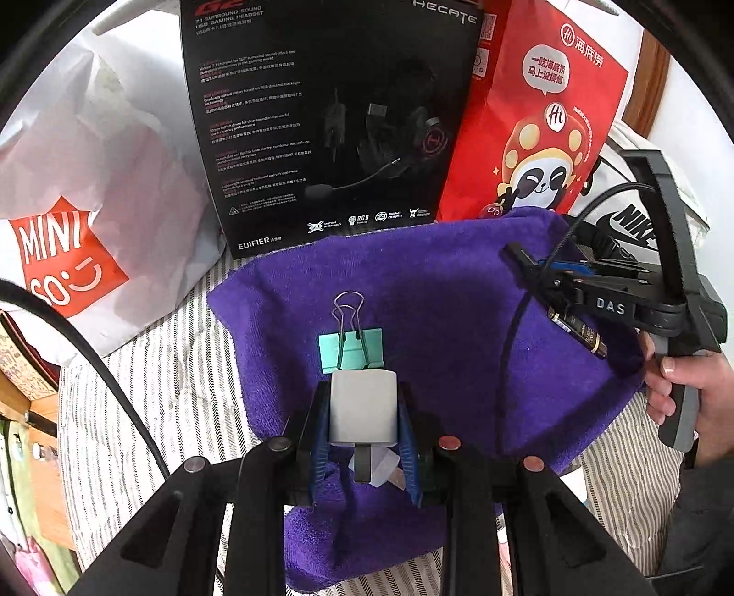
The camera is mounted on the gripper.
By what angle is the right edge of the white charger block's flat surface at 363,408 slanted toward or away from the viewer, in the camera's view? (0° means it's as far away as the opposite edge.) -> 0°.
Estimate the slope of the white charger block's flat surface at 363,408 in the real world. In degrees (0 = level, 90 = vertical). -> 6°.
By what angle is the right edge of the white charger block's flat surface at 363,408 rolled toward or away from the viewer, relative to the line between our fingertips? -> 1° toward.
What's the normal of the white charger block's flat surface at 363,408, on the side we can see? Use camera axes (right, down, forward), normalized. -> (0.01, -0.50, -0.86)
